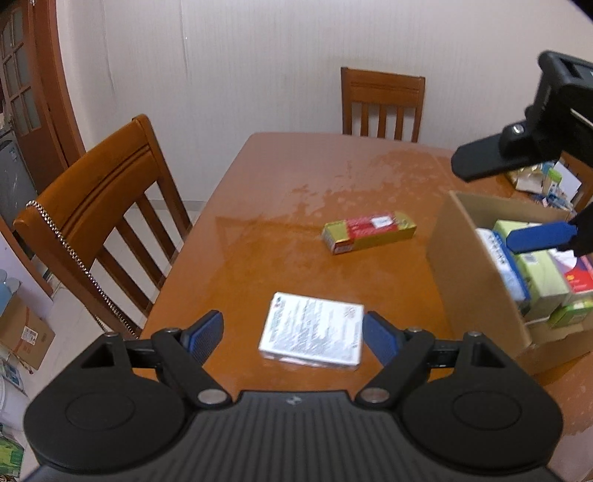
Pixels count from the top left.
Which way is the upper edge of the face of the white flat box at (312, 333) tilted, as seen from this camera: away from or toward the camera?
Away

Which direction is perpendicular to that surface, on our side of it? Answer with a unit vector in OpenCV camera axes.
x=0.00, y=-0.72, z=-0.70

